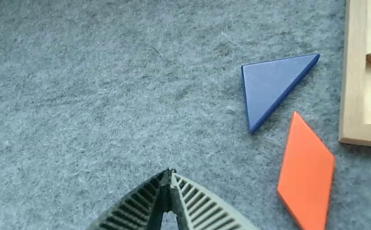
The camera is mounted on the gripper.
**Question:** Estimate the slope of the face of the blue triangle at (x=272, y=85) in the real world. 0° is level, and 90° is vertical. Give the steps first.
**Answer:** Normal (right, down, forward): [-0.23, -0.35, -0.91]
Up: [-0.25, -0.40, -0.88]
Result: 4°.

